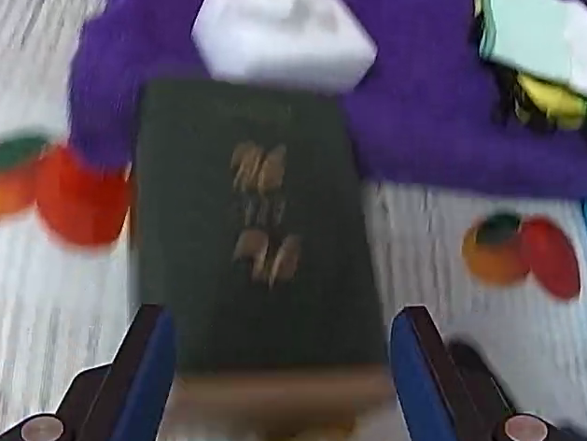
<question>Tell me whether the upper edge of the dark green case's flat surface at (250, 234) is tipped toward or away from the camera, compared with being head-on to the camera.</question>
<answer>Away from the camera.</answer>
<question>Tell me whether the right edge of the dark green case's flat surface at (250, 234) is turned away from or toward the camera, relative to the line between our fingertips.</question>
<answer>Away from the camera.</answer>
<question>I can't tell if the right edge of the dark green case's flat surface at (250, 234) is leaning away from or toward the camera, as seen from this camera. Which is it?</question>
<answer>Away from the camera.</answer>
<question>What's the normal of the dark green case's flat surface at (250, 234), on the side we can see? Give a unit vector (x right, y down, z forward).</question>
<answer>x=0.29, y=-0.45, z=-0.84</answer>
